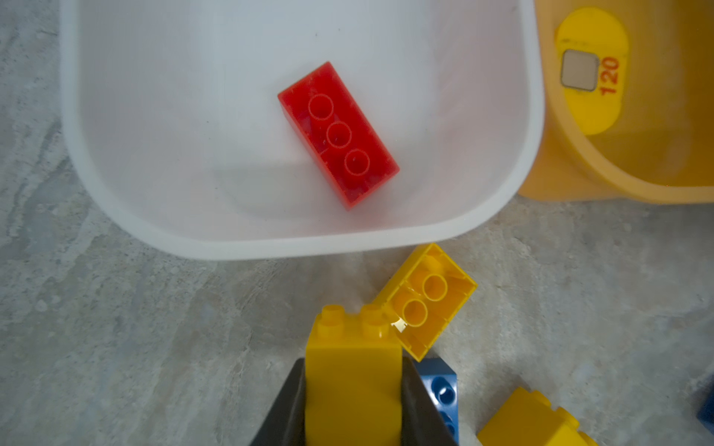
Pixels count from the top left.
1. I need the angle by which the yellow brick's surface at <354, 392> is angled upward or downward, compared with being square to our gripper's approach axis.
30° upward.
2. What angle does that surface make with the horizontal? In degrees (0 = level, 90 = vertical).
6°.
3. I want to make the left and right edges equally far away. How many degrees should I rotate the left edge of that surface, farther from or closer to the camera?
Turn it 1° closer to the camera.
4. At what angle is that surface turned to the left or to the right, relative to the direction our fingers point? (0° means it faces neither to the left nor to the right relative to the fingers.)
2° to the left.
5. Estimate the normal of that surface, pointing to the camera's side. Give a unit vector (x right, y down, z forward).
x=0.00, y=-0.08, z=-1.00
